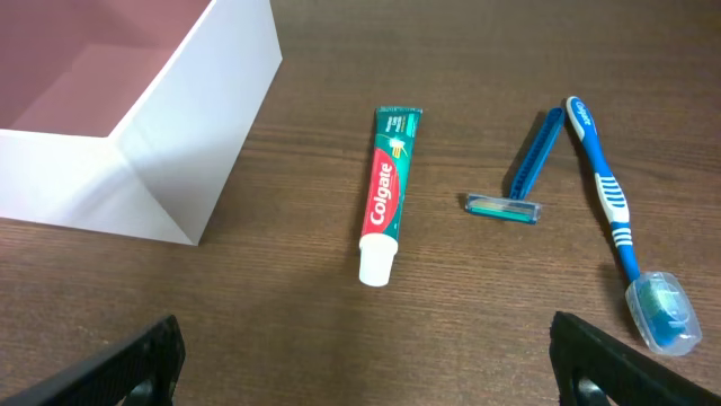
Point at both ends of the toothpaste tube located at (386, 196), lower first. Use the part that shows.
(371, 285) and (401, 106)
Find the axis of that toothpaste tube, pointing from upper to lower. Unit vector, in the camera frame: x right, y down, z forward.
(-0.17, 0.81, -0.56)
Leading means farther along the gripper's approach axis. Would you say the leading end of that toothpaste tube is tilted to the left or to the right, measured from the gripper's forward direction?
right
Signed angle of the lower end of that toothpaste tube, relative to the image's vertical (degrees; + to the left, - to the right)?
10
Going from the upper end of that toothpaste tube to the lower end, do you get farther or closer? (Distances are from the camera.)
closer
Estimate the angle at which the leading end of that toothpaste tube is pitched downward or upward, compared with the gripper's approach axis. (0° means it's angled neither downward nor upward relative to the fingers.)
up by 31°
